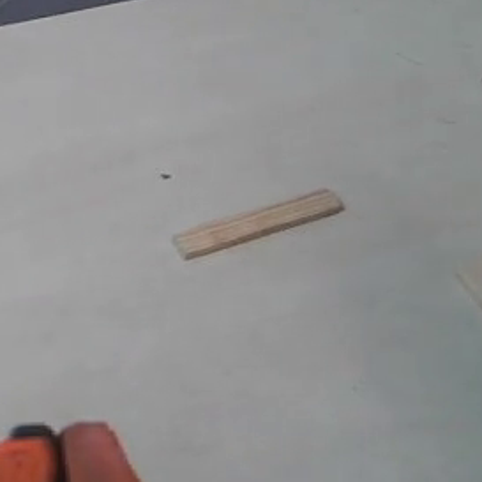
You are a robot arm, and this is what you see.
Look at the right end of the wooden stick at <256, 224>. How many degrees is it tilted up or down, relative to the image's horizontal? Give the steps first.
Ends: right <341, 198>; left <176, 249>
Result: up by 17°
